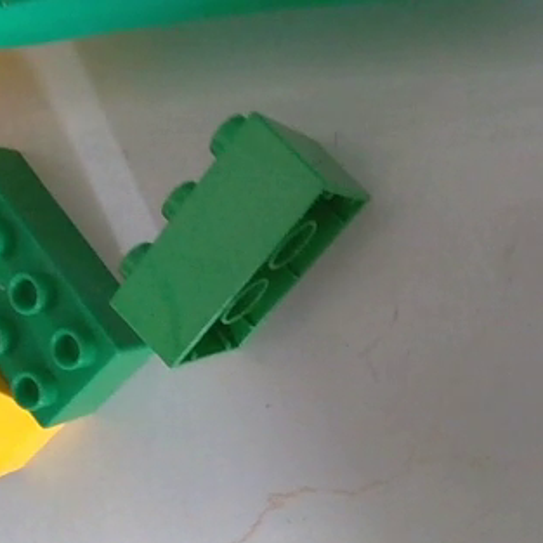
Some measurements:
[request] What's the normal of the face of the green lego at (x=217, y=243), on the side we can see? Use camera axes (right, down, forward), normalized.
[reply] [-0.37, 0.02, -0.93]
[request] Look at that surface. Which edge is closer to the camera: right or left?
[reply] Right.
